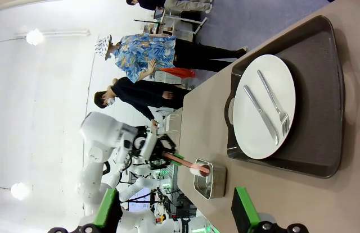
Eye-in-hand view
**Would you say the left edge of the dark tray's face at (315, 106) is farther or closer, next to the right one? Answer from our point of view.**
Farther.

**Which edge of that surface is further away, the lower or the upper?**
The upper edge.

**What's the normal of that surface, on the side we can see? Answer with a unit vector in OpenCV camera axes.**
x=-0.95, y=-0.10, z=-0.31

